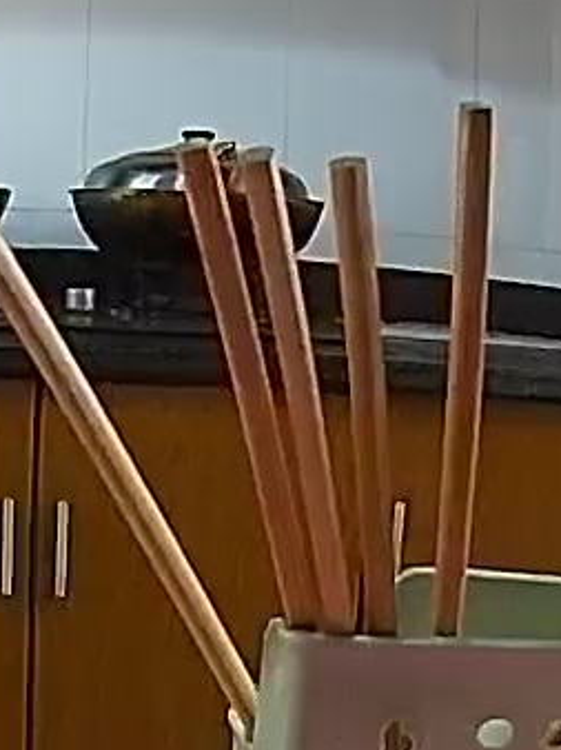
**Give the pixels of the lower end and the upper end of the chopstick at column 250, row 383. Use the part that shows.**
column 303, row 628 and column 192, row 140

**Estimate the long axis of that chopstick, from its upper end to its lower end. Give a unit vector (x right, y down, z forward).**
(0.17, 0.86, 0.48)

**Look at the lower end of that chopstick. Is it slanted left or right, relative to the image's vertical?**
right

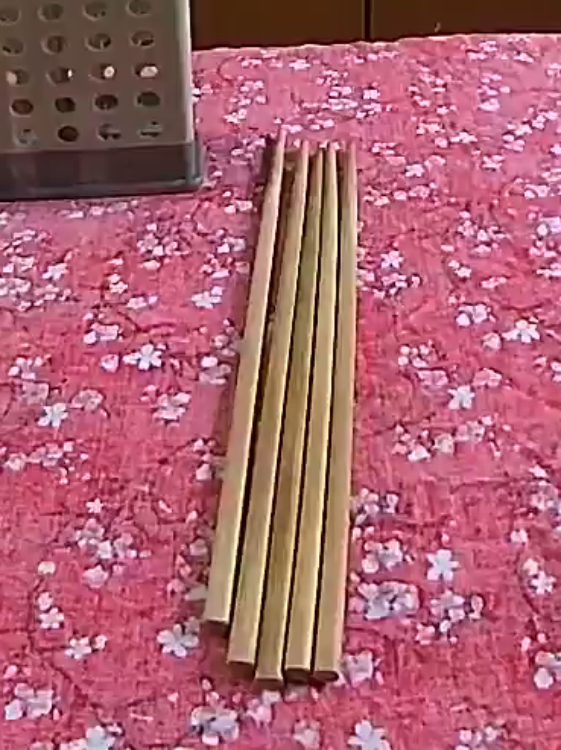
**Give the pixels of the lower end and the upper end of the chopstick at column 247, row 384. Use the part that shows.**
column 215, row 627 and column 279, row 139

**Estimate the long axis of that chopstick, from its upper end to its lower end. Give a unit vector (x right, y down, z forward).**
(-0.06, 0.70, -0.71)

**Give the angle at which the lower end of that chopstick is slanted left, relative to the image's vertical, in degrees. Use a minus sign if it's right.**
7

